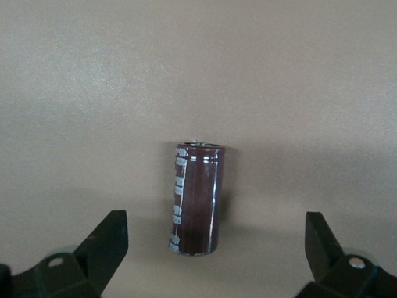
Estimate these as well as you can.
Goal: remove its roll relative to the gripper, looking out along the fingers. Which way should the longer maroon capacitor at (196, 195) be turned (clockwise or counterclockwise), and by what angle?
turn it CCW by 5 deg
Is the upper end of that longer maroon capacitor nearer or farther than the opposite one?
nearer
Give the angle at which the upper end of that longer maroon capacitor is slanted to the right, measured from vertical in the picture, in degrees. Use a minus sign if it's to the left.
4
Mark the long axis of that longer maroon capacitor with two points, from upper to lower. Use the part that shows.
(200, 141) and (192, 255)
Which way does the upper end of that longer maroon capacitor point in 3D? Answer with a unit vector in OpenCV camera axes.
(0.07, -0.99, -0.10)
